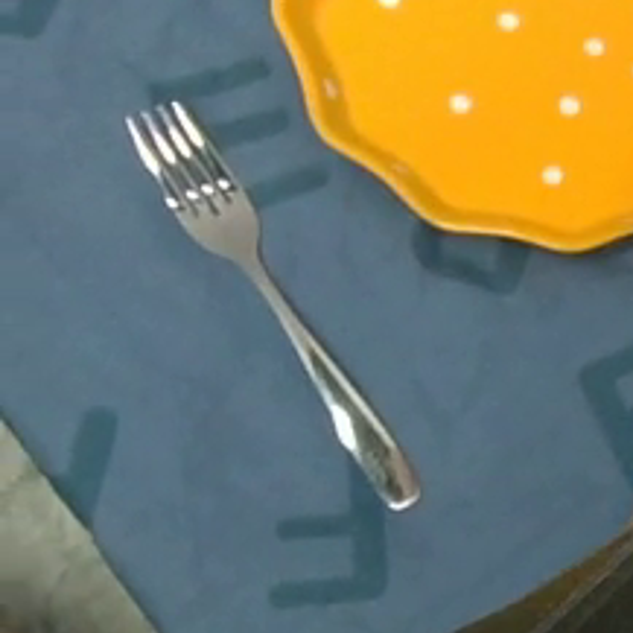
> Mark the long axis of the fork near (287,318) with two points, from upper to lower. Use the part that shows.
(149,108) and (411,505)
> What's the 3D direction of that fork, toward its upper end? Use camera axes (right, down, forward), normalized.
(-0.47, -0.82, 0.33)
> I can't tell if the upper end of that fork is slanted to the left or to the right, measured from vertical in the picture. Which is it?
left
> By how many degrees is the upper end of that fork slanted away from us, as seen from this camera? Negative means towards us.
20
